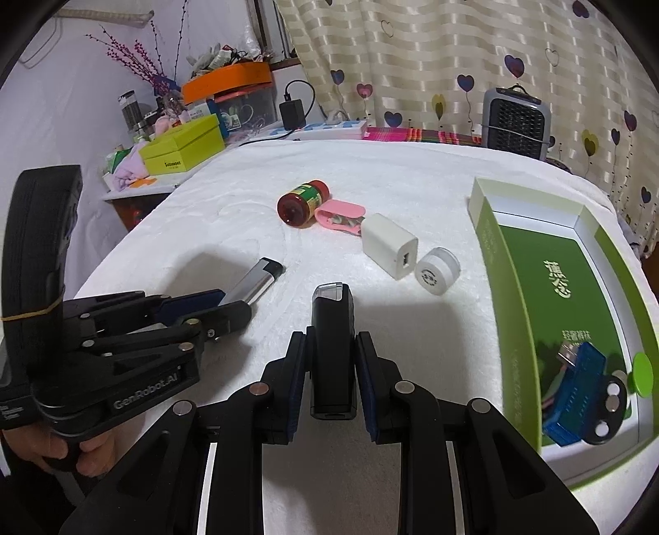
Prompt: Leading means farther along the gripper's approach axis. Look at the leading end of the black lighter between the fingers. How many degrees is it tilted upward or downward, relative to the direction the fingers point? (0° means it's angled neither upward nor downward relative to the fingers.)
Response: 42° upward

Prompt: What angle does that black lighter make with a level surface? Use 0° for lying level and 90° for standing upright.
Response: 8°

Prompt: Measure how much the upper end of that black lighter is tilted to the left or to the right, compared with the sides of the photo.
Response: 1° to the left

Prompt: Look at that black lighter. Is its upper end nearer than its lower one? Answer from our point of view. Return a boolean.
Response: false

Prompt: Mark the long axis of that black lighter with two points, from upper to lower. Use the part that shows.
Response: (331, 282) and (335, 420)

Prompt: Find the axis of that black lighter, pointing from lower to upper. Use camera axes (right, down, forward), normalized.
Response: x=-0.02, y=-0.82, z=0.58

